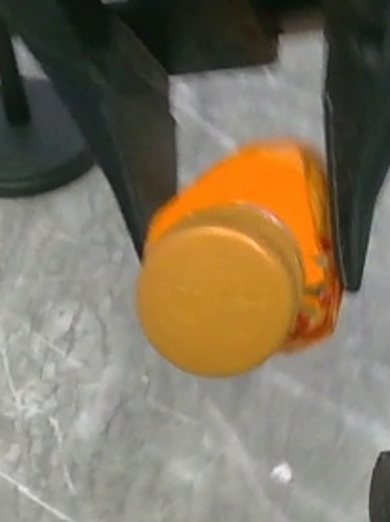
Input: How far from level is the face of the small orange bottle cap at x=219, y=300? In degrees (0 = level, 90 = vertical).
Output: 58°
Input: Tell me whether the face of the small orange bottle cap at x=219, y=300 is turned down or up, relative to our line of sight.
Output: down
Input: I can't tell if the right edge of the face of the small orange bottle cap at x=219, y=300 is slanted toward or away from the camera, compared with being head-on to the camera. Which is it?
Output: toward
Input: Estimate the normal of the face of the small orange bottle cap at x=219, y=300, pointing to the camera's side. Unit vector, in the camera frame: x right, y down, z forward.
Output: (-0.20, 0.23, -0.95)
